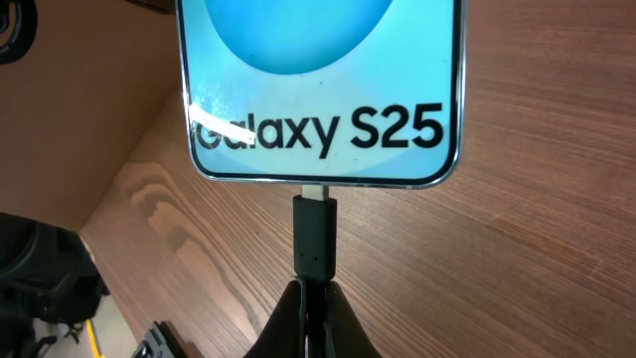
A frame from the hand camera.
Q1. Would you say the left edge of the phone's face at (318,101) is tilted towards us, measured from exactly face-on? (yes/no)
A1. No

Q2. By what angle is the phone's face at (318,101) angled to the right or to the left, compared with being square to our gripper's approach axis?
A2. 20° left

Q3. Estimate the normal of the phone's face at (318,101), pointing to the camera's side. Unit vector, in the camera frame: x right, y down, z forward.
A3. (-0.32, 0.17, -0.93)

